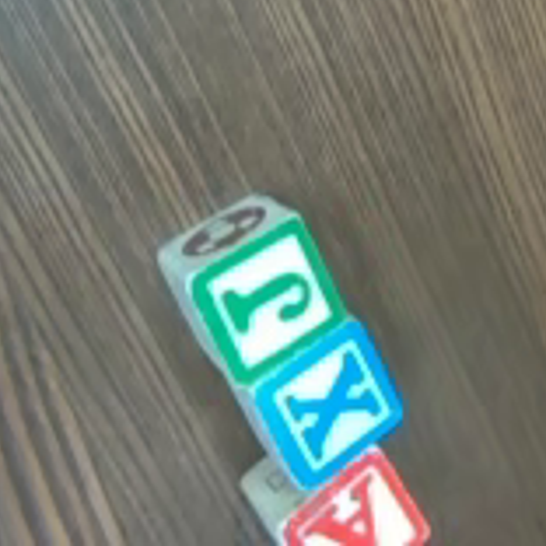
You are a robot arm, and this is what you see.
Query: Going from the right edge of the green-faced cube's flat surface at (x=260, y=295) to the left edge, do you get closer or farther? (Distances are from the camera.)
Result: closer
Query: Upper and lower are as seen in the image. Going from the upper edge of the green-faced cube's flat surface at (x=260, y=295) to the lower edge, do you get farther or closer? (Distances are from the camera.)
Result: farther
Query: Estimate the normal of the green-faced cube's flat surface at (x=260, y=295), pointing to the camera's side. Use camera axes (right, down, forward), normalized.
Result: x=0.30, y=0.21, z=-0.93
